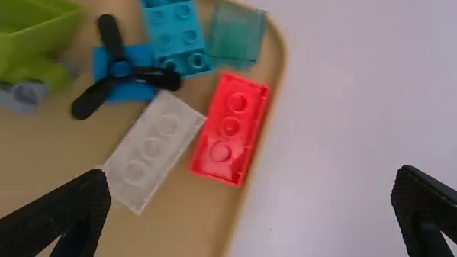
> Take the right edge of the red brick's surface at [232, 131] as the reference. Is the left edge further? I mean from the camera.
No
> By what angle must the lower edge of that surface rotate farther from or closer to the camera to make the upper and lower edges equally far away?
0°
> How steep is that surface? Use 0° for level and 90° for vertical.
2°
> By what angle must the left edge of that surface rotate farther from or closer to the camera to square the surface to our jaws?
Turn it 13° farther from the camera
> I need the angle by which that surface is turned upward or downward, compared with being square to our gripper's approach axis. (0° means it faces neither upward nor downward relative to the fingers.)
37° upward
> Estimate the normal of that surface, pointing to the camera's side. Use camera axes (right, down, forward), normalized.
[0.15, -0.01, -0.99]
